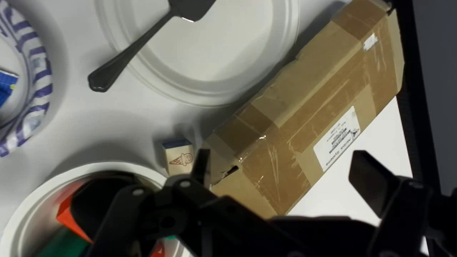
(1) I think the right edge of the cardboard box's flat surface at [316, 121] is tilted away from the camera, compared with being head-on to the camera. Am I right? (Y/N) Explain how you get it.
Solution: Normal (right, down, forward): (0.49, 0.29, -0.82)
Result: Y
